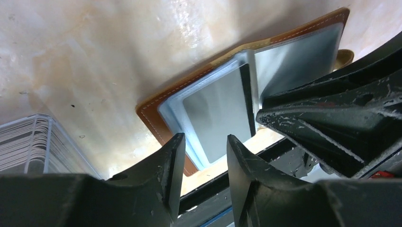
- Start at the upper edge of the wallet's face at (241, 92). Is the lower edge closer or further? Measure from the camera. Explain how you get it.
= Normal (right, down, forward): x=0.39, y=0.55, z=-0.74
Result: further
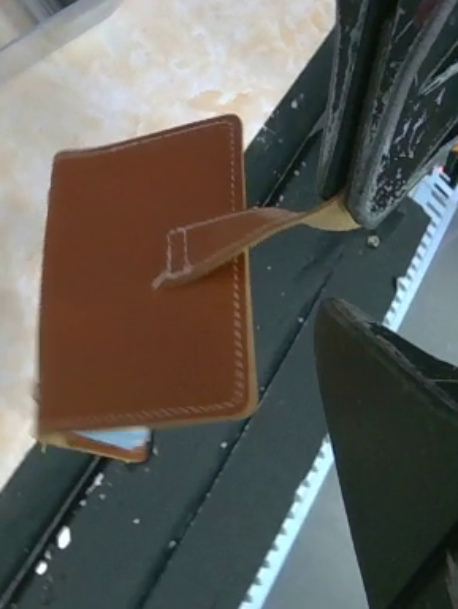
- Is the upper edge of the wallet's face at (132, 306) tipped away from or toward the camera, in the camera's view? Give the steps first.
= Normal (right, down, forward): x=-0.30, y=-0.35, z=-0.89
Result: away from the camera
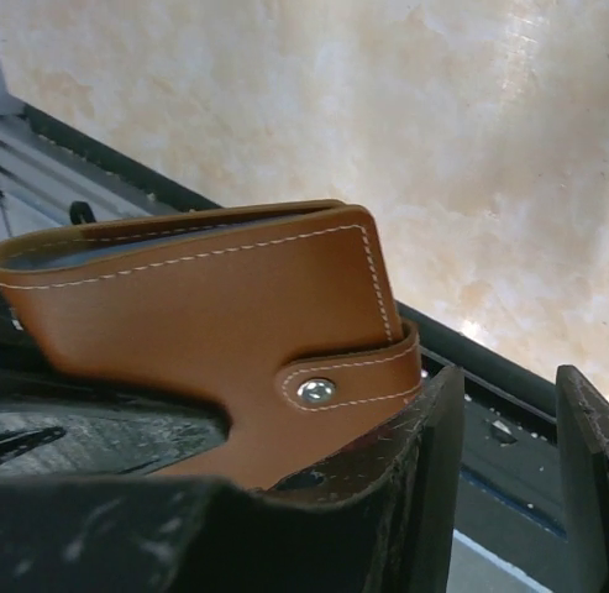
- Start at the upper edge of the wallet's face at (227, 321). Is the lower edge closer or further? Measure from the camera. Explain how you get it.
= Normal (right, down, forward): x=0.00, y=0.62, z=-0.78
Result: further
